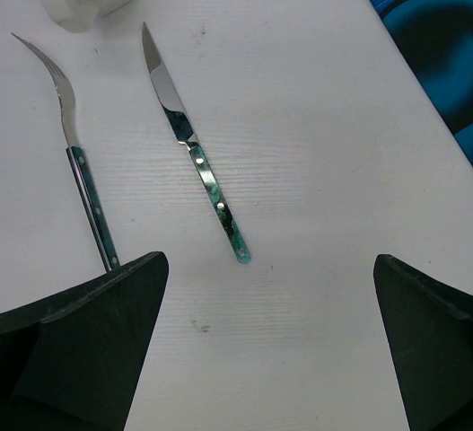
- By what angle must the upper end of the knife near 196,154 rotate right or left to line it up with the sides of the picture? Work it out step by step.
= Ends: upper 135,26; lower 247,262
Result: Turn it right by 25 degrees
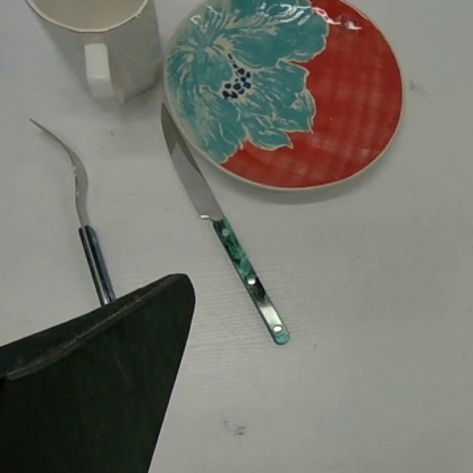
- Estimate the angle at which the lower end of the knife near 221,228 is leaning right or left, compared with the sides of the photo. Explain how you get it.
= Ends: lower 285,342; upper 154,107
Result: Right by 29 degrees
